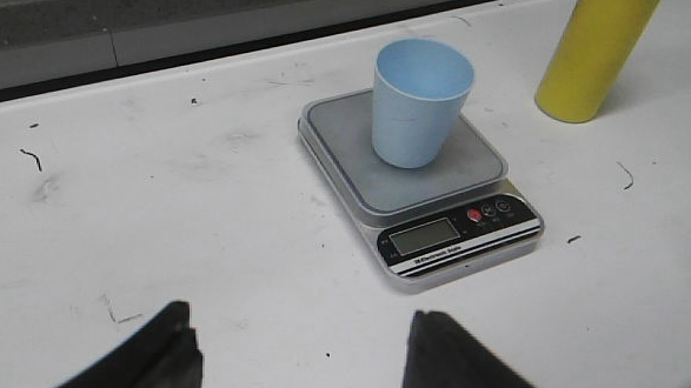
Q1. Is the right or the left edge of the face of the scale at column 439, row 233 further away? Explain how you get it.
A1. Normal (right, down, forward): (0.16, -0.60, -0.79)
Result: right

